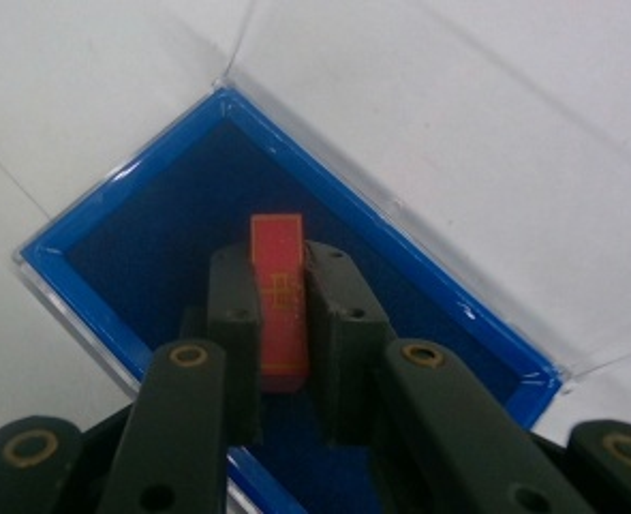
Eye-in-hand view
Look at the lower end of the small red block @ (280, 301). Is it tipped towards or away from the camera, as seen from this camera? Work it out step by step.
Ends: lower (286, 393); upper (274, 213)
Axis, upper to lower (right, down, forward): [0.09, 0.93, -0.37]
Result: towards
